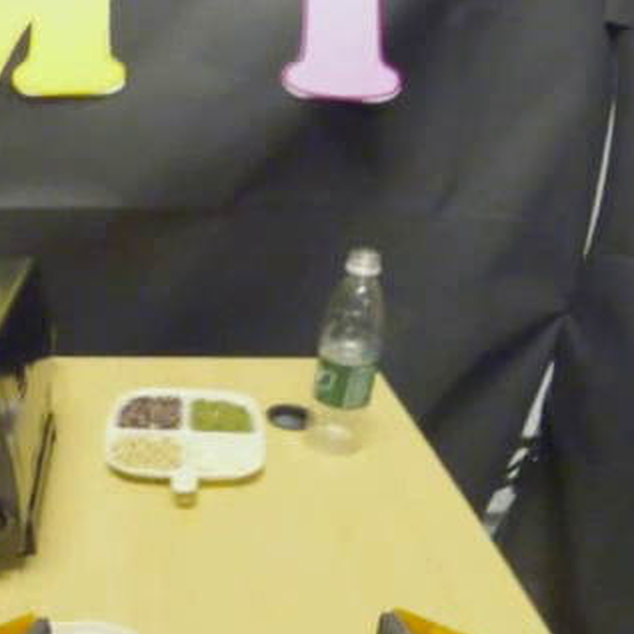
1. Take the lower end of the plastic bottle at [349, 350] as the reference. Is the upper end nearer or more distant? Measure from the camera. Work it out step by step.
Ends: upper [365, 248]; lower [330, 452]
Axis, lower to upper (right, down, forward): (0.12, -0.96, -0.27)
Result: Nearer
